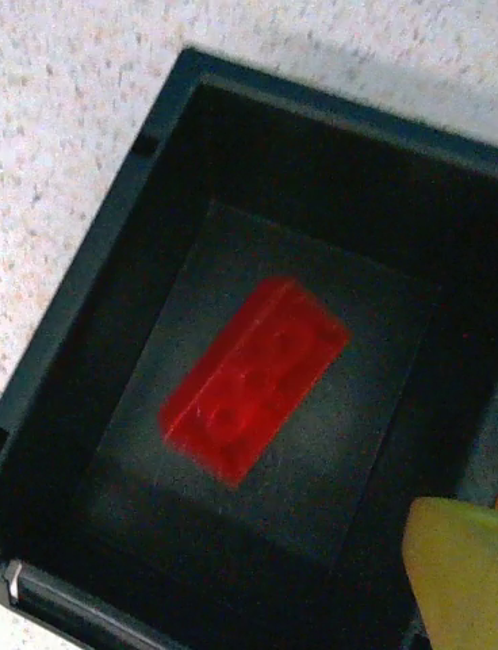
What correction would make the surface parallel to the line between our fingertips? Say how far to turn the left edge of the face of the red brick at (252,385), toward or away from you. turn it 3° toward me
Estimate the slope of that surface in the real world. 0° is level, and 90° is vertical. 5°
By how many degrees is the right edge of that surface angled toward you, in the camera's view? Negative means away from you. -5
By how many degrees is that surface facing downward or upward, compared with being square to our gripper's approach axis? 36° up
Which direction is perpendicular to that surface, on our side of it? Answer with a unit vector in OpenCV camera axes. (0.08, -0.17, -0.98)
